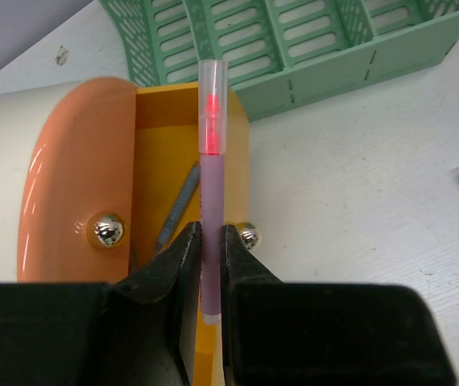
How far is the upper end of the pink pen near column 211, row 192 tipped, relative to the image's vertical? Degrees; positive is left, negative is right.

-1

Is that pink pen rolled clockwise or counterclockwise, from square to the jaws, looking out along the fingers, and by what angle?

Clockwise by 1°

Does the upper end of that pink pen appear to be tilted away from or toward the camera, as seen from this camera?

Toward

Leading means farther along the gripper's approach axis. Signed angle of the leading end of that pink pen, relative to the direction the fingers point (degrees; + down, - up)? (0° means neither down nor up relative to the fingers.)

-47

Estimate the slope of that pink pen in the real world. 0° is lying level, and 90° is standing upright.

13°

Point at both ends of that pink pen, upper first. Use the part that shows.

column 213, row 60 and column 210, row 323

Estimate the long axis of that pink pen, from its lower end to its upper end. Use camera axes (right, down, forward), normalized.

[0.02, -0.99, -0.12]

